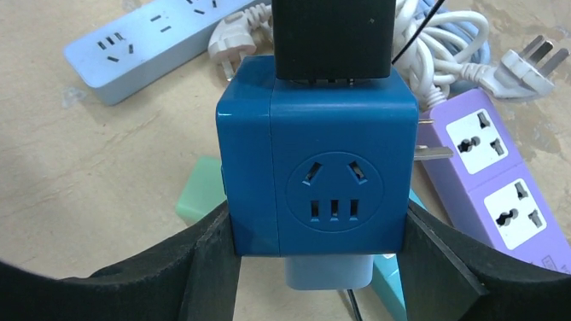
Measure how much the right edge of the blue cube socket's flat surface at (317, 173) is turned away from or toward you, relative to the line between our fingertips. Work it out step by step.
Normal (right, down, forward): [-0.06, 0.51, -0.86]
Line between the fingertips: [0.99, 0.00, -0.10]
Result: 2° away
